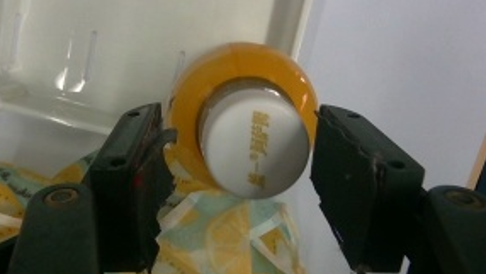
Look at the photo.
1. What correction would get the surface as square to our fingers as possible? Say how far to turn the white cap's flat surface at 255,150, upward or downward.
Turn it 5 deg down
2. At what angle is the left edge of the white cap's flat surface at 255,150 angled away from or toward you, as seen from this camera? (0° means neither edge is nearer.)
8 deg toward
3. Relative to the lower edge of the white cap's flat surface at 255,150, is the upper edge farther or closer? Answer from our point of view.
Closer
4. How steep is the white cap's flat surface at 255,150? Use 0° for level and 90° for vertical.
2 deg
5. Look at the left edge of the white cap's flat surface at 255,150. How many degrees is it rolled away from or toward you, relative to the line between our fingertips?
0 deg
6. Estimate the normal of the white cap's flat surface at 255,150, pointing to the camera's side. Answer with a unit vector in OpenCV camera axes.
(0.10, 0.26, -0.96)
